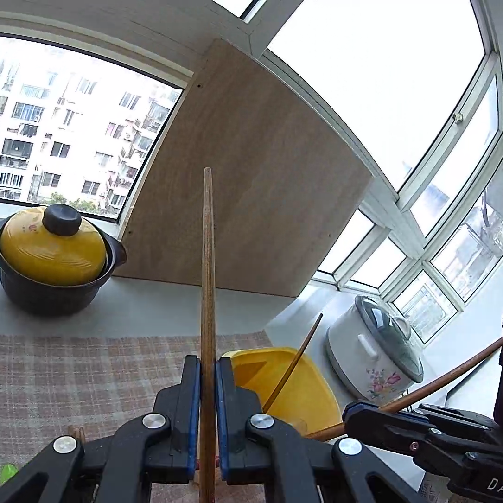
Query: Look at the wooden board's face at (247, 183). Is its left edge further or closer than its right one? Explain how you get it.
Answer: Normal (right, down, forward): (0.55, 0.54, -0.64)
Result: closer
